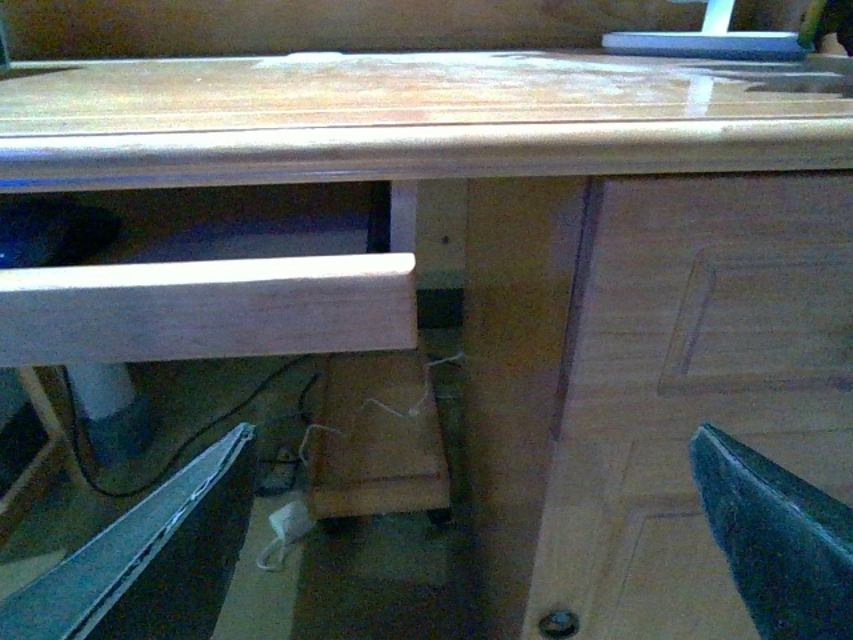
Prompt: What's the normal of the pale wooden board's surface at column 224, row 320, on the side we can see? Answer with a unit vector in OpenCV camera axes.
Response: (0.10, 0.37, -0.92)

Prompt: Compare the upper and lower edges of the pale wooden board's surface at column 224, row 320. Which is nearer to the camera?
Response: upper

